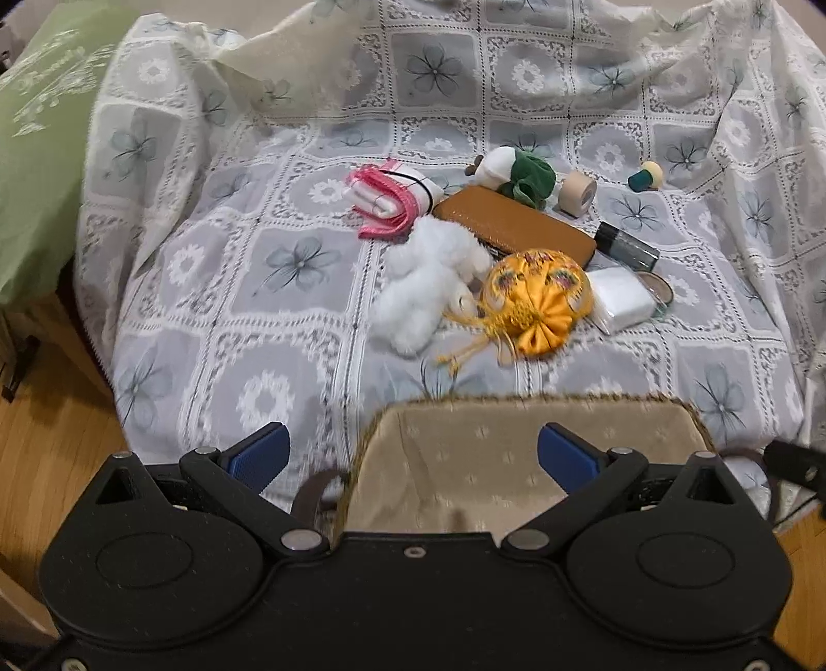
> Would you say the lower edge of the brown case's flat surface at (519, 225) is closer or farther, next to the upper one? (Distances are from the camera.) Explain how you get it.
Normal (right, down, forward): (-0.03, -0.60, -0.80)
Result: closer
